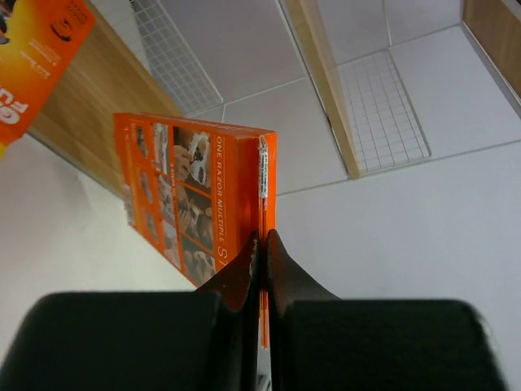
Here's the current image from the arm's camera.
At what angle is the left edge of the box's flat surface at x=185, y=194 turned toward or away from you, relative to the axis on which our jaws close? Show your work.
Normal (right, down, forward): (-0.73, 0.21, -0.66)
Line between the fingertips: (1.00, -0.01, -0.02)
Result: 46° away
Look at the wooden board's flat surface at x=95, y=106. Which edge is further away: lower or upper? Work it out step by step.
Normal (right, down, forward): (0.92, -0.21, -0.34)
Result: upper
